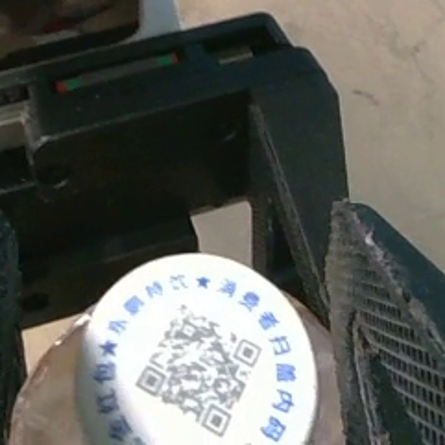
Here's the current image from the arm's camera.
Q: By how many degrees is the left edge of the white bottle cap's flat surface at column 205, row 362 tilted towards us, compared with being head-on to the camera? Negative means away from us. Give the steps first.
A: Normal (right, down, forward): (0.03, -0.47, -0.88)
Result: 1
